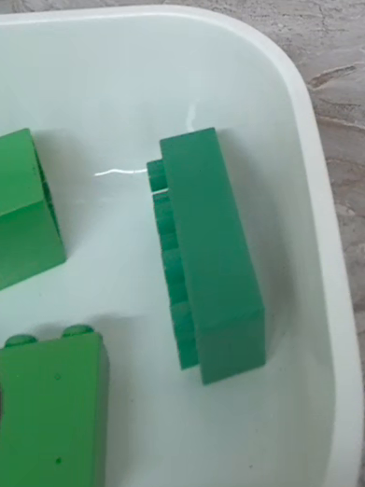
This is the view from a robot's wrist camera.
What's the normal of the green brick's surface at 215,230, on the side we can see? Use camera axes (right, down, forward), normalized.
x=-0.14, y=-0.52, z=-0.84
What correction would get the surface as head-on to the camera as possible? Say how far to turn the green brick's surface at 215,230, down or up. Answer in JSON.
{"turn": "down", "degrees": 33}
